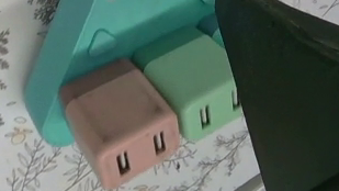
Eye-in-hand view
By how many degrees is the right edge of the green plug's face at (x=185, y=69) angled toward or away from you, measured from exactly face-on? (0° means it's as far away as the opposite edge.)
Away from me by 3°
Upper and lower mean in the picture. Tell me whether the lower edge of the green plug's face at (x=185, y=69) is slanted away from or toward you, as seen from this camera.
Toward me
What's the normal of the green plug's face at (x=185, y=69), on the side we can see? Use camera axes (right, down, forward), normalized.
(0.02, -0.68, -0.74)
